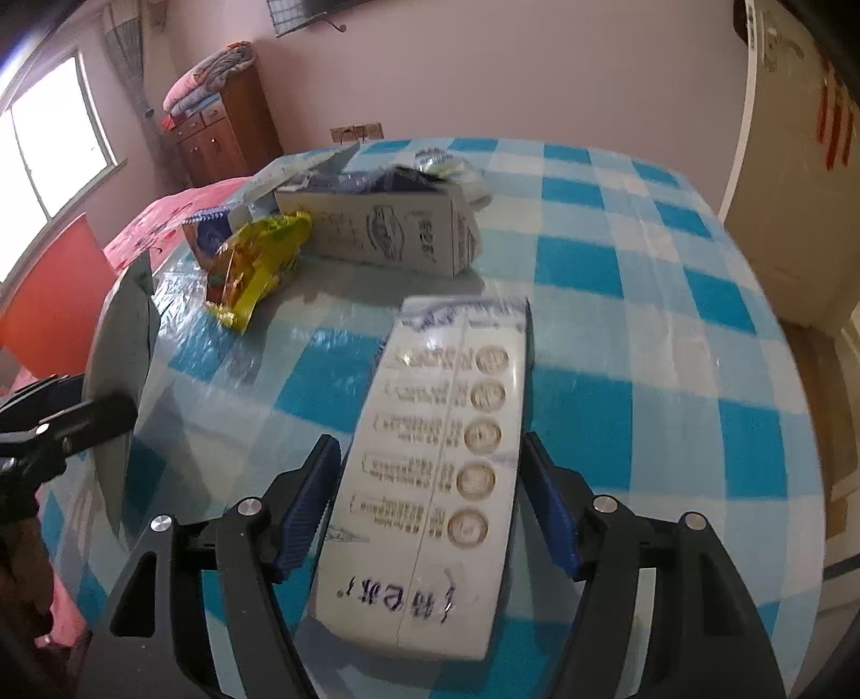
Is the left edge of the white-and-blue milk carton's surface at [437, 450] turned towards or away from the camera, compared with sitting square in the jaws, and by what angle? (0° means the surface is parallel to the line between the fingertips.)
10 degrees away.
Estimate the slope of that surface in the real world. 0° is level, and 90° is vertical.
5 degrees.
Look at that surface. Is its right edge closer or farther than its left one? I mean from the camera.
Closer.
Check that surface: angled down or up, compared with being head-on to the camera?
Up.
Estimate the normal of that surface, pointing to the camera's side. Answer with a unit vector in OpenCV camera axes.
x=-0.18, y=-0.63, z=-0.76
